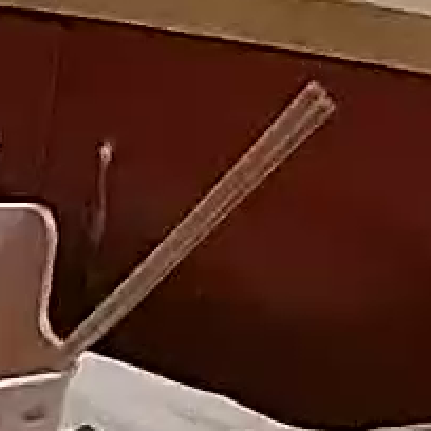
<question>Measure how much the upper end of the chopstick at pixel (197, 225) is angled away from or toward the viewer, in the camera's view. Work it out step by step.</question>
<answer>Ends: upper (326, 90); lower (64, 357)
Axis, lower to upper (right, down, forward): (0.71, -0.70, -0.14)
Result: 9 deg toward</answer>
